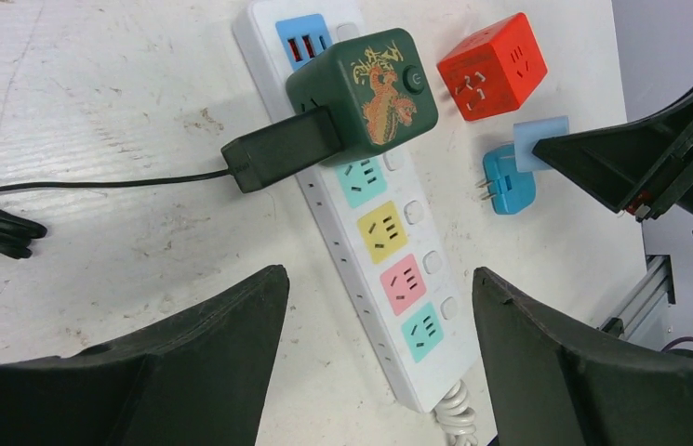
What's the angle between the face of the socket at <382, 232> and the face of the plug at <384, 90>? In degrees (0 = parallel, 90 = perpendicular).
1°.
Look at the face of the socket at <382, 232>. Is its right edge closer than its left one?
No.
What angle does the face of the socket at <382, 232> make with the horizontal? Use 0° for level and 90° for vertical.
0°.
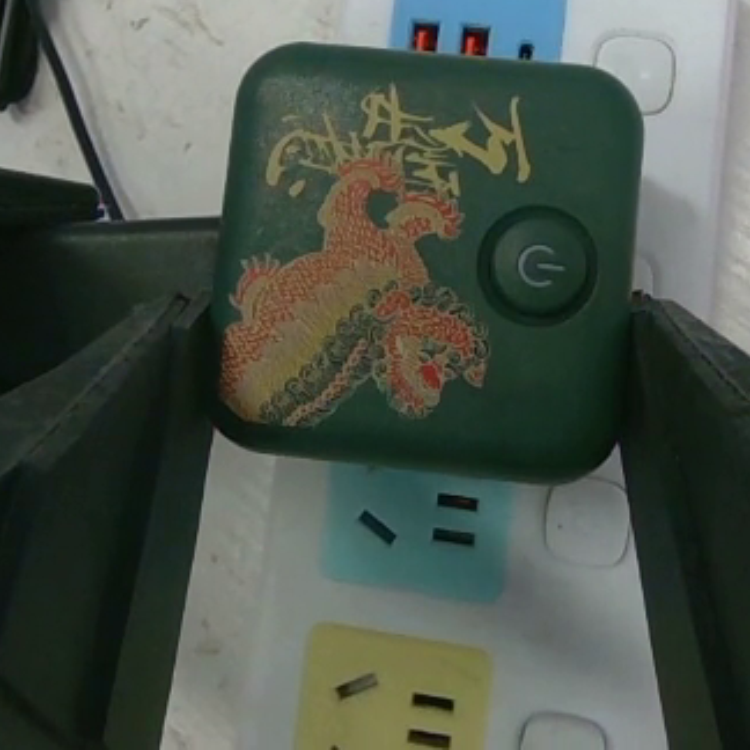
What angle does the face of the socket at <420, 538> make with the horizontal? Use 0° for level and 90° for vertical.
8°.
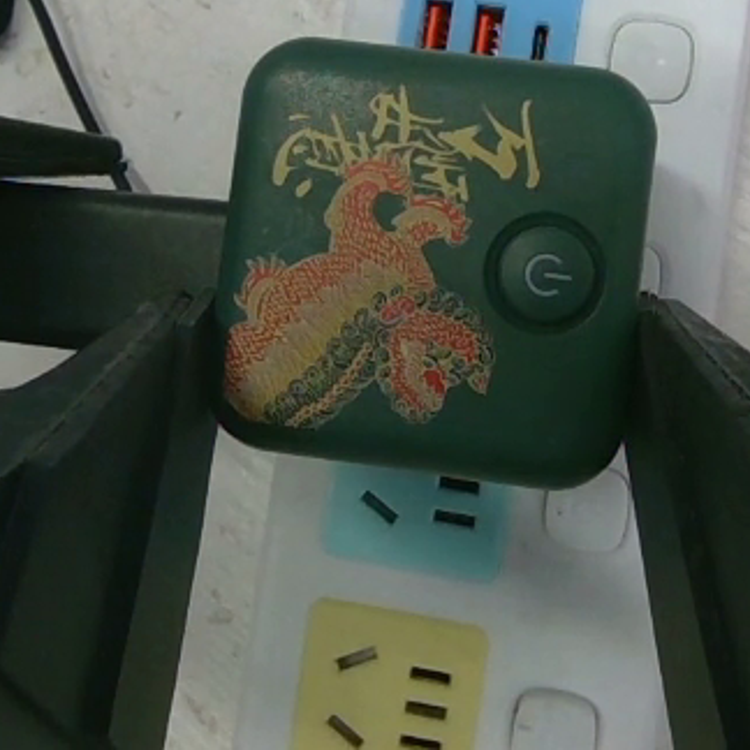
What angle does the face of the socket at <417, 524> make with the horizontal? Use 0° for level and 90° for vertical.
10°.
